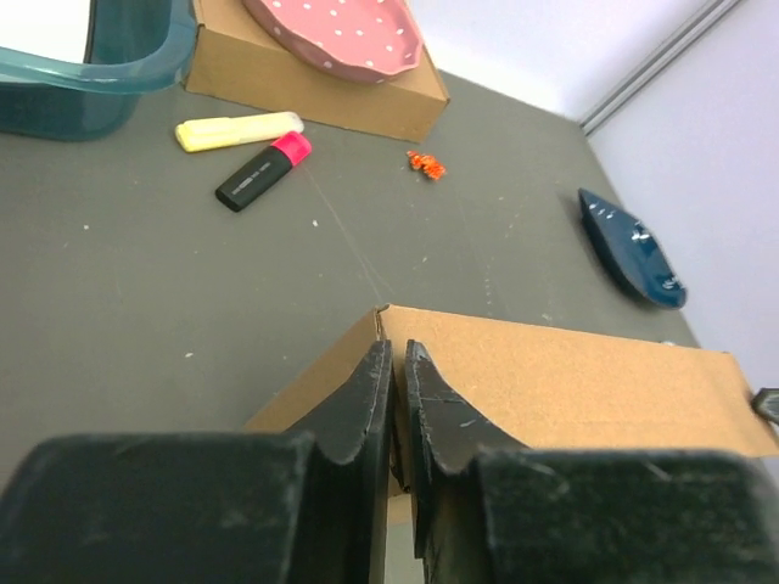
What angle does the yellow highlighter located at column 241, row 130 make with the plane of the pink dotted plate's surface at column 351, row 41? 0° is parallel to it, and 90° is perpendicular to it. 0°
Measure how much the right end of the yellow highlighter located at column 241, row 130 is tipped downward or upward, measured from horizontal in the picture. Up by 8°
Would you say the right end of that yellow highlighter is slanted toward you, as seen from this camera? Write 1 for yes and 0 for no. 0
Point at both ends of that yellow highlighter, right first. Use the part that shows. column 303, row 121 and column 176, row 139
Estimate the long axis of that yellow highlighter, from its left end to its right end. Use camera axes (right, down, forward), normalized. (0.63, -0.36, 0.69)
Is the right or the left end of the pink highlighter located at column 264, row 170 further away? Right
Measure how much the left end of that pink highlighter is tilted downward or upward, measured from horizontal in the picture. Down by 39°
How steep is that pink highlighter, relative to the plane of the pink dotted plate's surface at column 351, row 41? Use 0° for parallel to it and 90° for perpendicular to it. 4°
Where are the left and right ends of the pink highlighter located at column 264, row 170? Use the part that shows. column 223, row 204 and column 305, row 136
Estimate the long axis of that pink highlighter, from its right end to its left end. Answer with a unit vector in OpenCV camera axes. (-0.42, 0.65, -0.63)
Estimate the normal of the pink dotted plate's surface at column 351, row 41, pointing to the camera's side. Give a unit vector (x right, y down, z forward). (0.50, -0.48, -0.72)
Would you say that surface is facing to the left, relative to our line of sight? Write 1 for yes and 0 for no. 0
